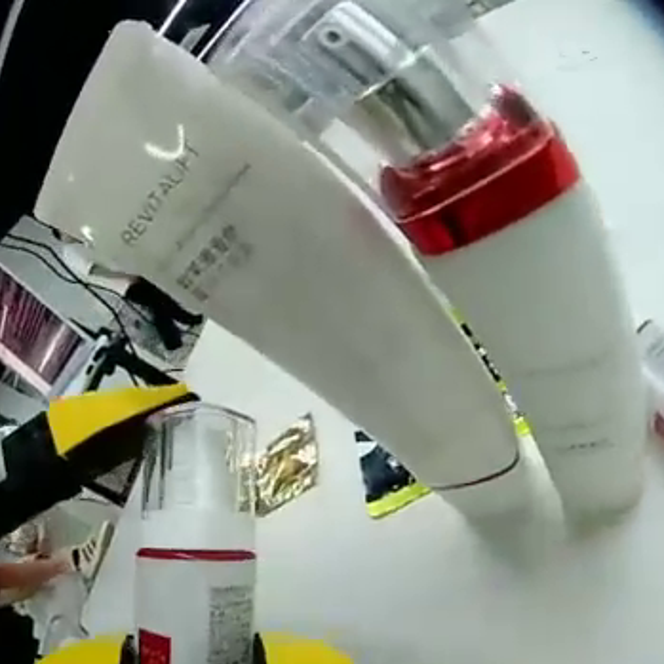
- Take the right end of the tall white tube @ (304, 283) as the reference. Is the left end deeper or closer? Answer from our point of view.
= Closer.
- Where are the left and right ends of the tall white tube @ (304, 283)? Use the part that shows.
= (46, 115) and (509, 516)
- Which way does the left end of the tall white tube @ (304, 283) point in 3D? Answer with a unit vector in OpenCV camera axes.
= [-0.68, -0.62, -0.39]
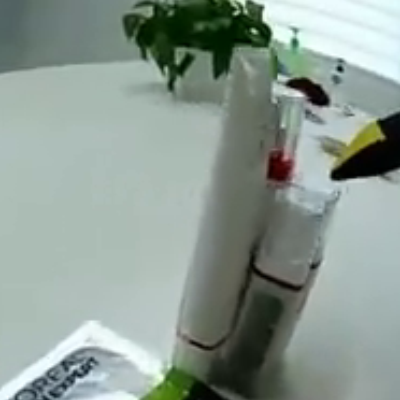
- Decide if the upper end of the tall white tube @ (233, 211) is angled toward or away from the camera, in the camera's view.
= Toward.
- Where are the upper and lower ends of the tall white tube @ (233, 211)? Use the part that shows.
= (259, 48) and (188, 373)
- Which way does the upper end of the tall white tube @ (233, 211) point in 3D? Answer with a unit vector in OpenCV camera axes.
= [0.19, -0.91, -0.38]
